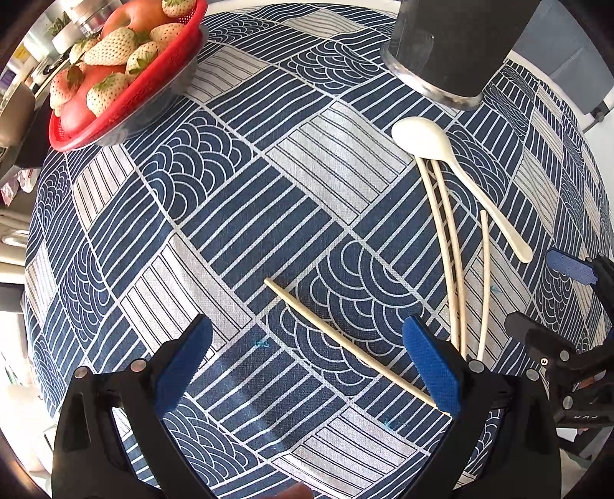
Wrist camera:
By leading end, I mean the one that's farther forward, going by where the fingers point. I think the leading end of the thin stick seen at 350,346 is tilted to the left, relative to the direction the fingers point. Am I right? Yes
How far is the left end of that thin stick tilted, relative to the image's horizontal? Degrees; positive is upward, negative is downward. 36
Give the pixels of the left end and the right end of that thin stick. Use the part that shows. 265,279 and 437,406
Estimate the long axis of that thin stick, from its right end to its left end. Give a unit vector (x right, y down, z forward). (-0.78, -0.62, 0.10)
